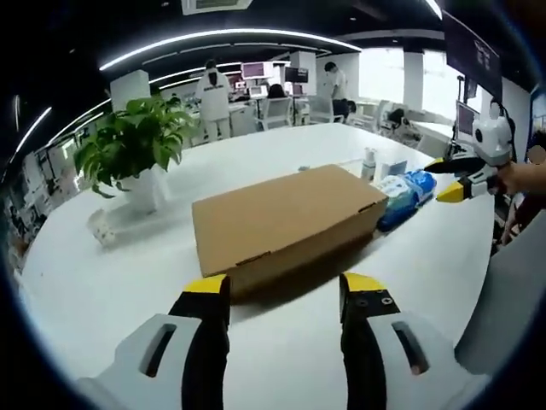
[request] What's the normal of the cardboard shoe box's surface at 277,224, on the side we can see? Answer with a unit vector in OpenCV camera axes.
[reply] (-0.08, -0.79, -0.61)
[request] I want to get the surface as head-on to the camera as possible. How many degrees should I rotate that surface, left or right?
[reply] Turn it right by 5 deg
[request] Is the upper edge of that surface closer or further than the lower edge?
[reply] Further
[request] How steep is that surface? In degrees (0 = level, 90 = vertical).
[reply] 1 deg
